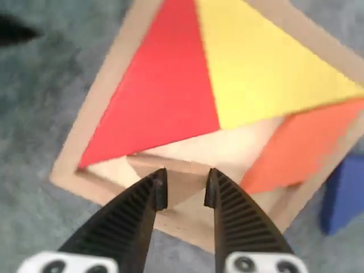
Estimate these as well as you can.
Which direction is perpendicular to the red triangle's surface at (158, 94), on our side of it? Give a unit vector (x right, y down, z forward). (0.06, 0.34, -0.94)
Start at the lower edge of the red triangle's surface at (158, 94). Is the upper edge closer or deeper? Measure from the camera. closer
